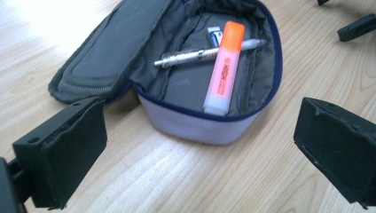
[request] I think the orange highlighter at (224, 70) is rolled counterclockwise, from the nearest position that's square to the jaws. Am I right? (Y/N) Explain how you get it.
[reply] Ends: upper (236, 21); lower (213, 115)
Axis, lower to upper (right, down, forward): x=0.27, y=-0.91, z=0.32
Fingers: x=0.00, y=-0.30, z=0.95
Result: N
